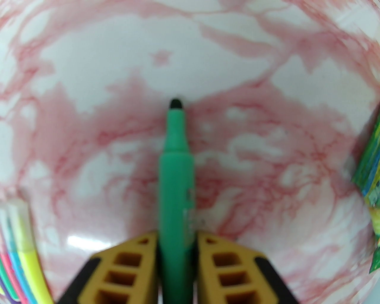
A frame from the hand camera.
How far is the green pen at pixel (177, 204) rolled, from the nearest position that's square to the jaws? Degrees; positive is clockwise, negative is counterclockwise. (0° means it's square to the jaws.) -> 0
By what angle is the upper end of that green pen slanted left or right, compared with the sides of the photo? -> Left by 1 degree.
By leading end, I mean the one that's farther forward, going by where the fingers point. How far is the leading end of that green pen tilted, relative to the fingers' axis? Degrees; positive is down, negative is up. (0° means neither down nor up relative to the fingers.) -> -53
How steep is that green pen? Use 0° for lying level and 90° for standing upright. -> 11 degrees.
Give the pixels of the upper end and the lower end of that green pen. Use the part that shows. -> (175, 99) and (178, 303)
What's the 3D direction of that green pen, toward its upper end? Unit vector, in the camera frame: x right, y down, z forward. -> [-0.02, -0.99, 0.12]
